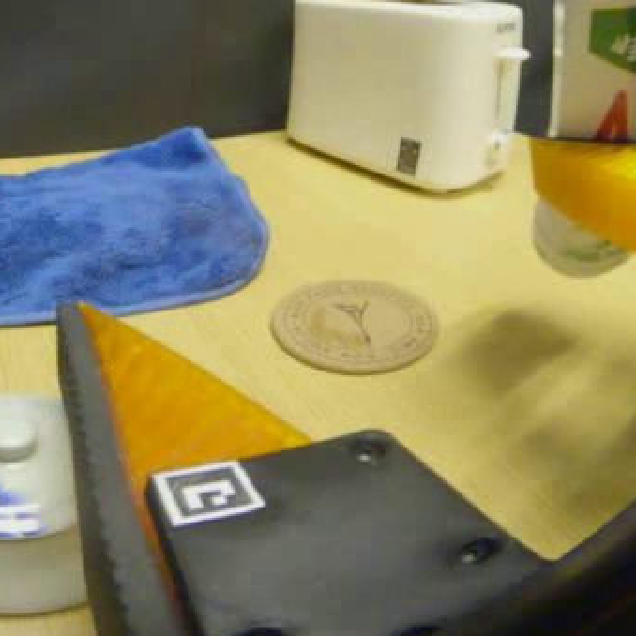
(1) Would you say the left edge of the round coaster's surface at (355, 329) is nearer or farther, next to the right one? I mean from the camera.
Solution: nearer
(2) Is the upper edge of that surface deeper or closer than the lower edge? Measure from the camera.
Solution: deeper
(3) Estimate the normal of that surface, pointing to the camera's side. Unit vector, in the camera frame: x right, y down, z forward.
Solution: [0.15, -0.81, -0.56]
